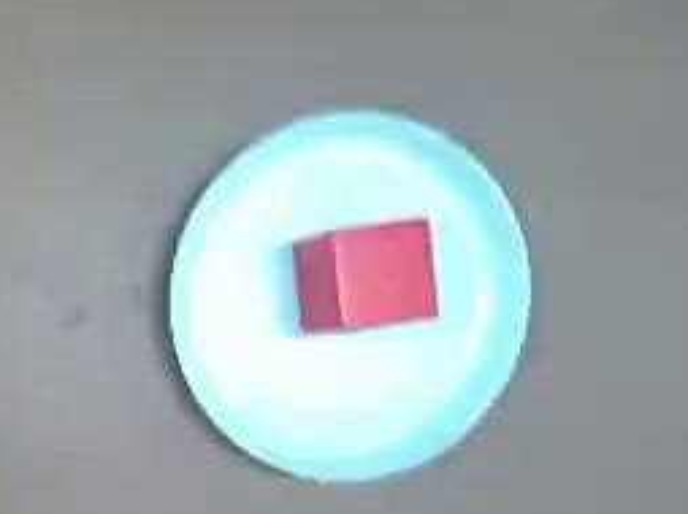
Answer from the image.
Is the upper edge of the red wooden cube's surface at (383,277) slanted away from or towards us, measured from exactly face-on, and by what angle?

5° away

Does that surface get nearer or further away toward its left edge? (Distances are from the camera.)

Nearer

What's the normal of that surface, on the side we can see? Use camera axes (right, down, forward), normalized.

(0.35, -0.10, -0.93)

